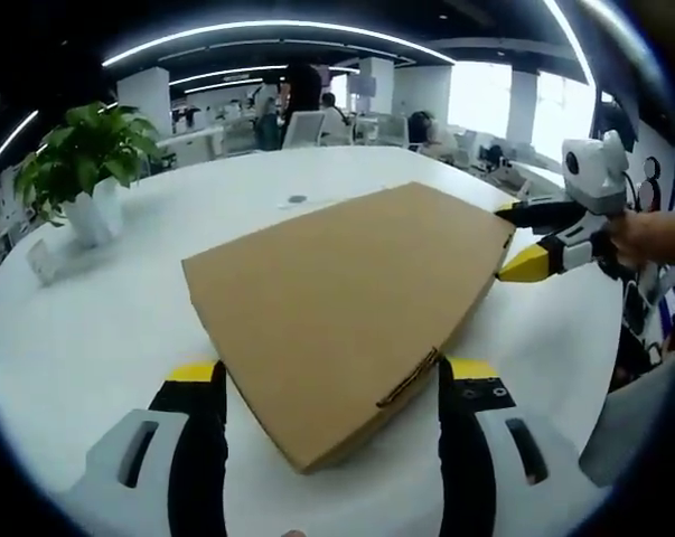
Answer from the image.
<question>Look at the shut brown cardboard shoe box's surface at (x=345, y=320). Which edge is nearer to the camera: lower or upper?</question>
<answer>lower</answer>
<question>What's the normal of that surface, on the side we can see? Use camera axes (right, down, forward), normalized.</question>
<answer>(0.05, -0.77, -0.64)</answer>
